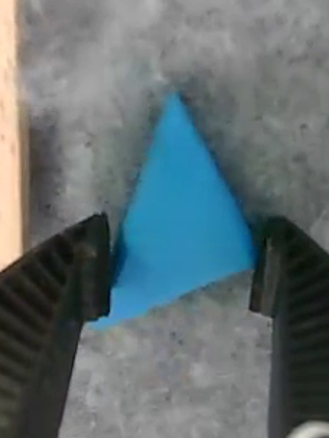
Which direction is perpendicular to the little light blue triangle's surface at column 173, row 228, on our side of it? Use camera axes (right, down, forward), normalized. [0.01, 0.46, -0.89]
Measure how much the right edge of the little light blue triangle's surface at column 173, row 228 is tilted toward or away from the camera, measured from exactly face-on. Away by 2 deg
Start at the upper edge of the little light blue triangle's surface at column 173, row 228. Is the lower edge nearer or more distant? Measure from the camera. More distant
